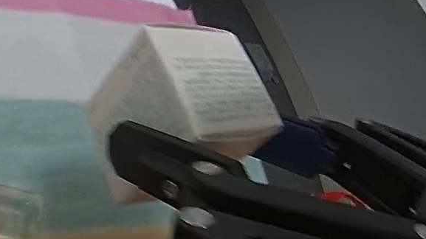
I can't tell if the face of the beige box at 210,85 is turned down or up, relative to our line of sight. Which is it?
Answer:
Up
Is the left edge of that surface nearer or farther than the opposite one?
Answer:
Nearer
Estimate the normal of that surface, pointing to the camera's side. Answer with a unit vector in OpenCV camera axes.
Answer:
(0.65, -0.45, -0.61)
